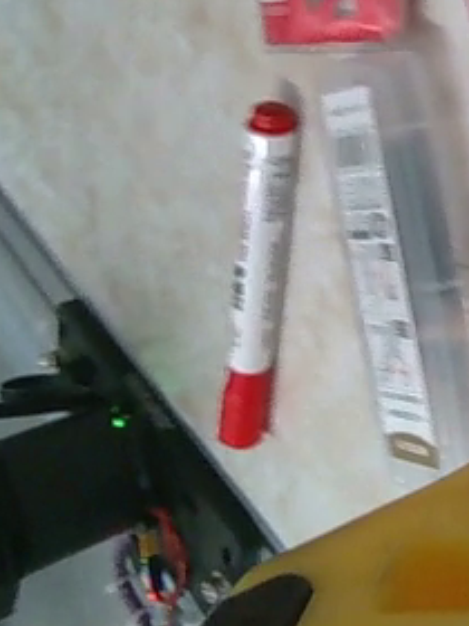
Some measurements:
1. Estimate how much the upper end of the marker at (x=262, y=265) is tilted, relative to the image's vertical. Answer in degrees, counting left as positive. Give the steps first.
Ends: upper (x=278, y=91); lower (x=245, y=448)
Result: -5
